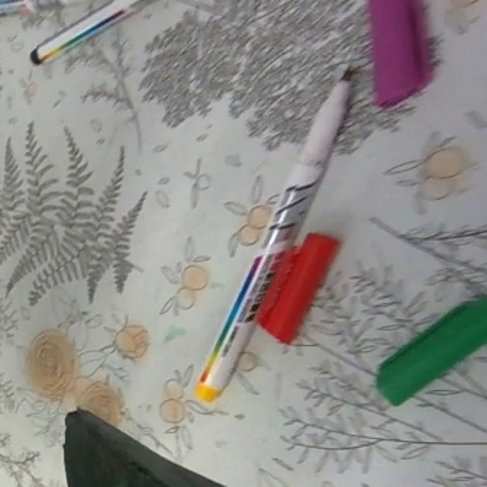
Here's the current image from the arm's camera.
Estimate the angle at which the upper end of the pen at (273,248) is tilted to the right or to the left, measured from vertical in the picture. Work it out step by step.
Ends: upper (354,70); lower (204,400)
Result: 25 deg to the right.
